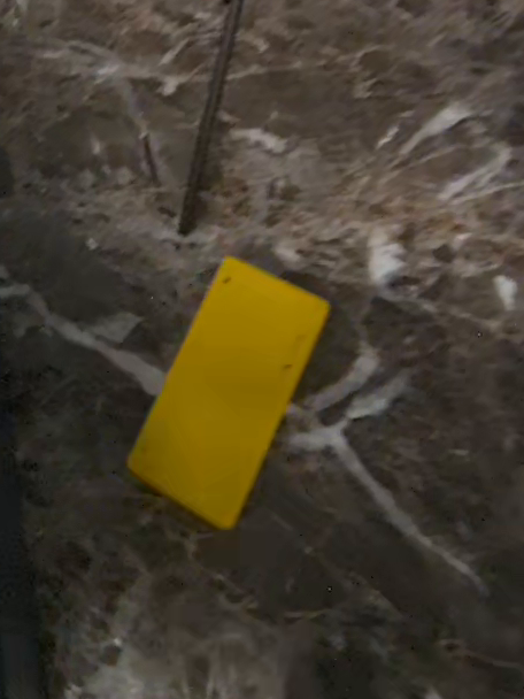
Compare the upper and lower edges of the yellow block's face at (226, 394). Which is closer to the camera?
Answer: Lower
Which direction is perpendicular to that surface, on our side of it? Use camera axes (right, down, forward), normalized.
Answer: x=0.14, y=-0.24, z=-0.96
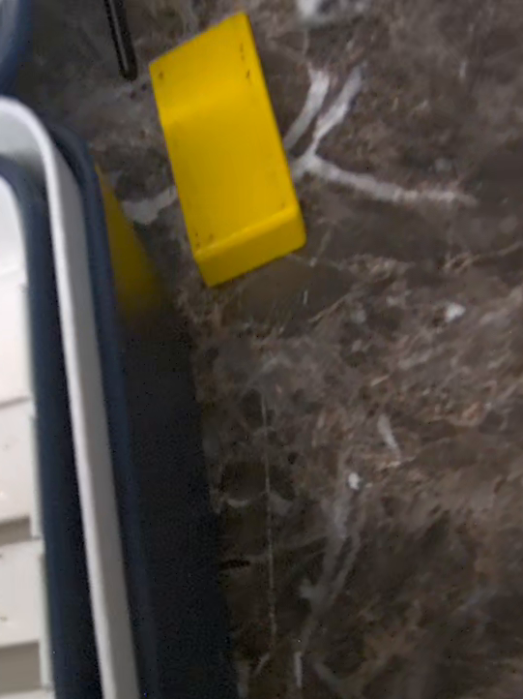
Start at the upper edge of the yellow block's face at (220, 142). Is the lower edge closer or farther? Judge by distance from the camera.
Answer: Closer
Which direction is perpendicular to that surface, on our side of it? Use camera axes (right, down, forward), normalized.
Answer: x=-0.17, y=-0.42, z=-0.89
